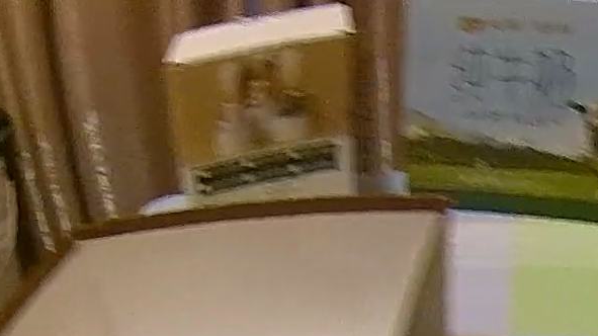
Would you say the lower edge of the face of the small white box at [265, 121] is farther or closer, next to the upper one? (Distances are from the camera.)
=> farther
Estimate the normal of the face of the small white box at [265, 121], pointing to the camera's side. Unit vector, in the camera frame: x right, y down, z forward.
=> (0.03, 0.38, -0.93)
